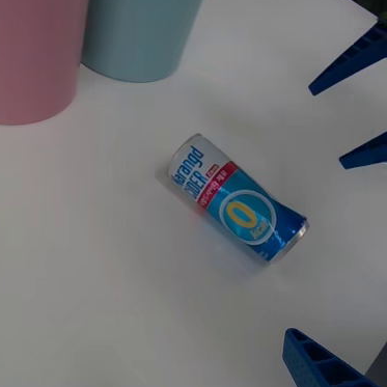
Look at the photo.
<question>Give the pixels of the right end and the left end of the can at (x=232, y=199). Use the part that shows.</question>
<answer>(x=289, y=250) and (x=178, y=151)</answer>
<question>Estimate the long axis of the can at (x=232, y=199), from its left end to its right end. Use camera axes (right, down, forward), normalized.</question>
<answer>(0.73, 0.67, -0.11)</answer>
